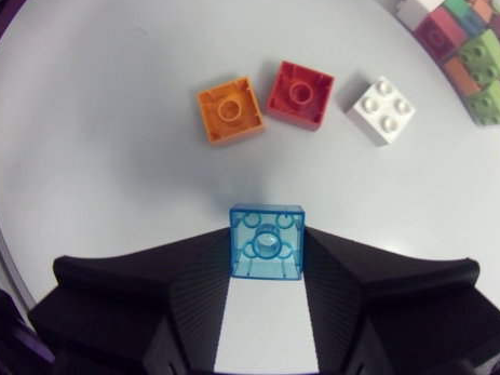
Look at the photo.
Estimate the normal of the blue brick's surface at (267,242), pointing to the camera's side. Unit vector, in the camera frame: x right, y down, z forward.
[-0.12, 0.05, -0.99]
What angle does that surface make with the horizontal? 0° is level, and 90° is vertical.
1 degree
